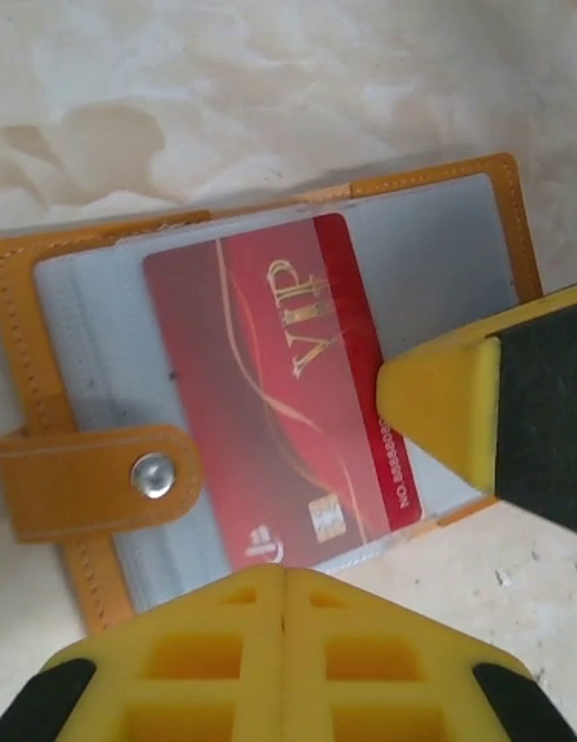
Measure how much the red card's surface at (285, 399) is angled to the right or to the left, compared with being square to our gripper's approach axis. 25° right
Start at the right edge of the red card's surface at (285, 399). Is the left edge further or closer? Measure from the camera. closer
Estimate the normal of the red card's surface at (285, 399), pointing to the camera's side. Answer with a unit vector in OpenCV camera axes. (0.39, -0.06, -0.92)
